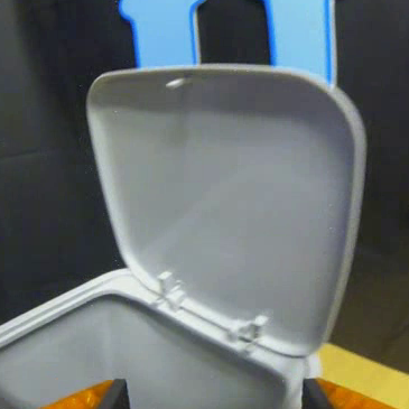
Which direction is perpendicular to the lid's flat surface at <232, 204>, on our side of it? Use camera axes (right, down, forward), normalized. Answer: [-0.67, 0.35, -0.66]
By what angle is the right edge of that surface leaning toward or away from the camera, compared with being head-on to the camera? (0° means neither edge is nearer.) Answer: toward by 41°
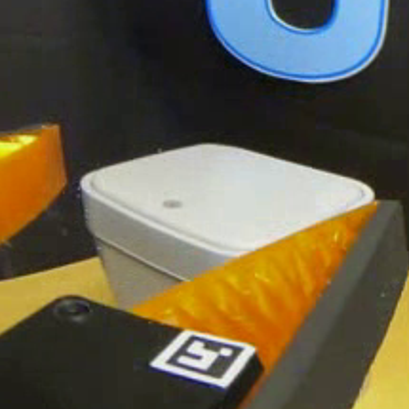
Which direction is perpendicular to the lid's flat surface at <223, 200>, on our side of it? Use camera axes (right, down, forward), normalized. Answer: [-0.04, -0.90, -0.44]
